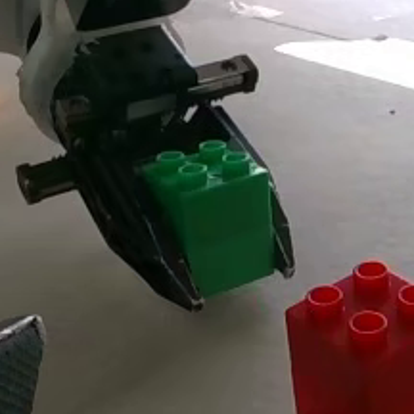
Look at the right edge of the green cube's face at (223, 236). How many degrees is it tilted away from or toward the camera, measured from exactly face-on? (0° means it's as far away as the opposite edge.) 22 degrees away
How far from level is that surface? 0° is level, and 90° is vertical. 86 degrees
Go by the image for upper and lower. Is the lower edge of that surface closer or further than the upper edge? further
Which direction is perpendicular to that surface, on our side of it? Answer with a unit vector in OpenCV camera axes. x=0.33, y=0.33, z=-0.89
